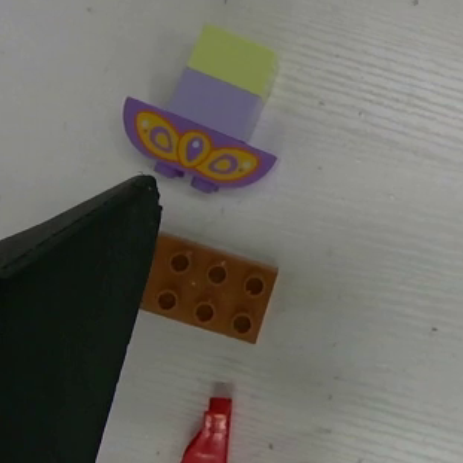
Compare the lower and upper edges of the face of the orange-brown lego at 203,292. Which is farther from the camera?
Lower.

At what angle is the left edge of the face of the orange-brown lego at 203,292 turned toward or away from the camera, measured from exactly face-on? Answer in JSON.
{"direction": "away", "degrees": 9}

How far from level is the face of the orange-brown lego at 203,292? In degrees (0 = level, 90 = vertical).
1 degree.

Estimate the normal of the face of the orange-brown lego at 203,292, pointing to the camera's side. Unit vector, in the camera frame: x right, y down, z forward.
x=-0.11, y=0.08, z=-0.99

